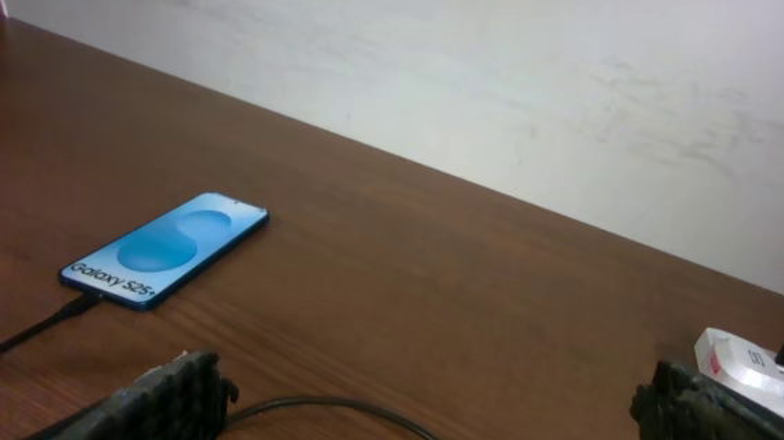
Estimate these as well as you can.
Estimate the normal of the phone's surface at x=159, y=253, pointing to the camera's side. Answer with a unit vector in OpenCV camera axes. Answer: [0.16, -0.85, -0.50]
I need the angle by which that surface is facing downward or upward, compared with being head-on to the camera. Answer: up by 55°
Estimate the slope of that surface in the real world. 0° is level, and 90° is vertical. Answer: 1°
